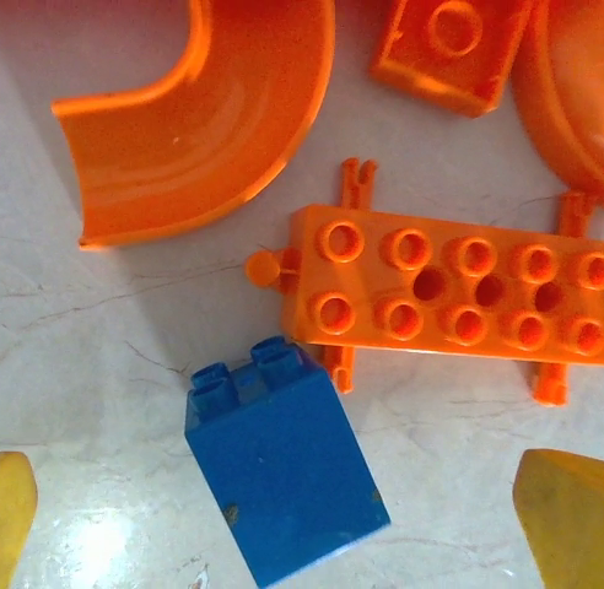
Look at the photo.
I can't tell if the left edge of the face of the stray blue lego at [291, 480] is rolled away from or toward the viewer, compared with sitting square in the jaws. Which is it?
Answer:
toward
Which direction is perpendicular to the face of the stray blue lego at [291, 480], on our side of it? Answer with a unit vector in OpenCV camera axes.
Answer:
(0.22, 0.06, -0.97)
